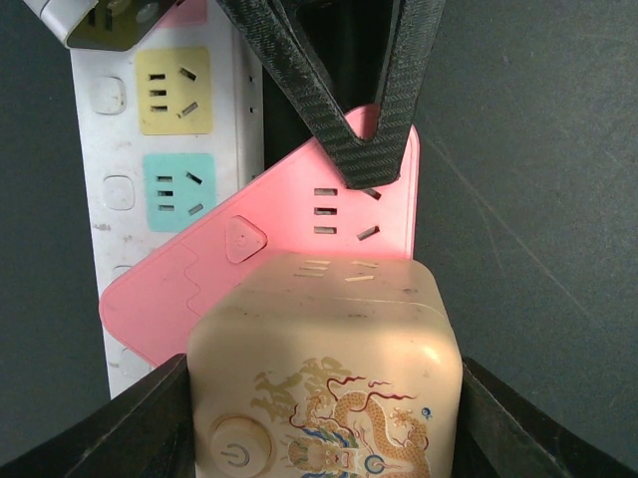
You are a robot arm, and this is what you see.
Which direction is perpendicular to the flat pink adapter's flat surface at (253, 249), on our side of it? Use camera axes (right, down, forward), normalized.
(-0.17, 0.21, -0.96)

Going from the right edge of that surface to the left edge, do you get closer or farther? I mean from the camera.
farther

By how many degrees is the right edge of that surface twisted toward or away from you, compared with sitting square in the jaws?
toward me by 9 deg

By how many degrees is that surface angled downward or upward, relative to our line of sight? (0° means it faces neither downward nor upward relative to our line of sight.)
downward by 14 deg

